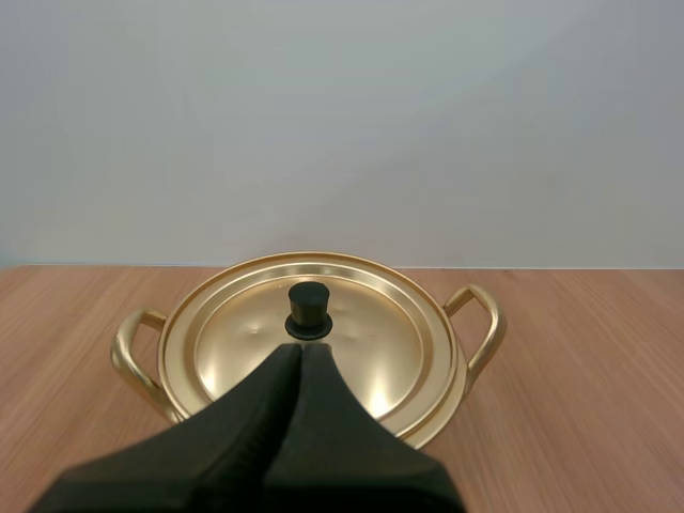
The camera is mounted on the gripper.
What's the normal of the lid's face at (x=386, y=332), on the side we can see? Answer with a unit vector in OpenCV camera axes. (0.04, -0.87, -0.49)
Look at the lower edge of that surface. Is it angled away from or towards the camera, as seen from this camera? Towards
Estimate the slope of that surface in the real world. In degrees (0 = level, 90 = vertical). 1 deg
